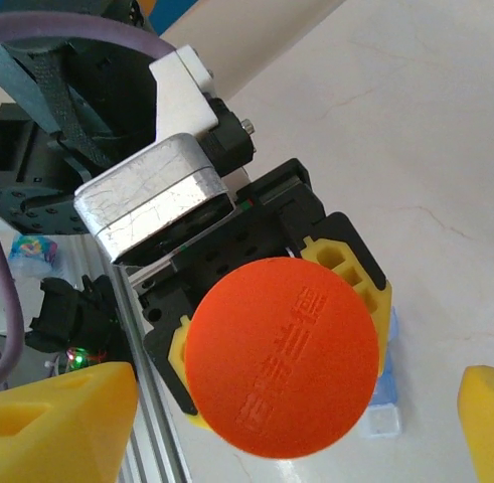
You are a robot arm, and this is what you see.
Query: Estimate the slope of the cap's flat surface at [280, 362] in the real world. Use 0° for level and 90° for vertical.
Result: 27 deg
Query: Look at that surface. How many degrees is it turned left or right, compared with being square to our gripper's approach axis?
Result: right by 1 deg
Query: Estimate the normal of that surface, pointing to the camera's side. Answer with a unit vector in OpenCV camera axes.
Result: x=-0.10, y=-0.26, z=-0.96
